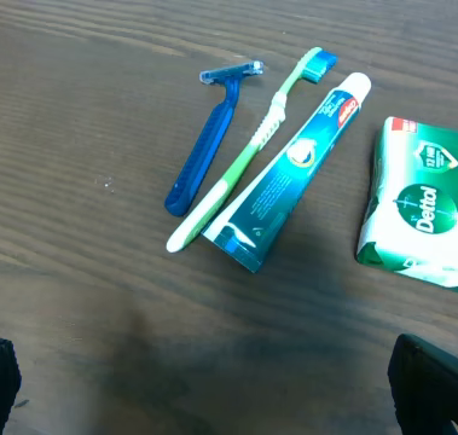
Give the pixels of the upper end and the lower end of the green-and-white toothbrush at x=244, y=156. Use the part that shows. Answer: x=320, y=45 and x=175, y=256
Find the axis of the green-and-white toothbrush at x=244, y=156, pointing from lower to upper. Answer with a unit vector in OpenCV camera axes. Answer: [0.47, -0.73, 0.49]
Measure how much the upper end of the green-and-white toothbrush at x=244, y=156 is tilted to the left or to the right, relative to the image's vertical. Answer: Right by 35°
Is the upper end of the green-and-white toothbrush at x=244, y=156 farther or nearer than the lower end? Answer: Farther
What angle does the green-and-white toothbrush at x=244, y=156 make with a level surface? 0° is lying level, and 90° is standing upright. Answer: 2°
